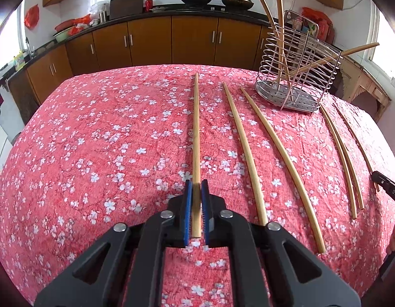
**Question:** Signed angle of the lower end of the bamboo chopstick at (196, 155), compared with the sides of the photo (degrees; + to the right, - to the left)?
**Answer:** 0

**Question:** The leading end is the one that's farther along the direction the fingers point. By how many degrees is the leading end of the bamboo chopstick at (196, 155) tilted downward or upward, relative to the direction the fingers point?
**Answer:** upward by 35°

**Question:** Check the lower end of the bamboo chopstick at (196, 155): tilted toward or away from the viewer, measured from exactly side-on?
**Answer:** toward the viewer

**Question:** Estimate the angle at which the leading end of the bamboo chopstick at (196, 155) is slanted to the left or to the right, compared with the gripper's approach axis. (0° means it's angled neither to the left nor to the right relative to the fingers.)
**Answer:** 0°

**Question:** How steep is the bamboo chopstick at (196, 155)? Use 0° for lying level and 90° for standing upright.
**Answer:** 1°

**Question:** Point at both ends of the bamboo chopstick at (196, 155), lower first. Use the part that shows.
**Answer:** (196, 237) and (196, 72)

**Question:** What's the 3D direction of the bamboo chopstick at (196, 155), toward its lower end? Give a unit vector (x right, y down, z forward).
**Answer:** x=0.01, y=0.80, z=-0.60

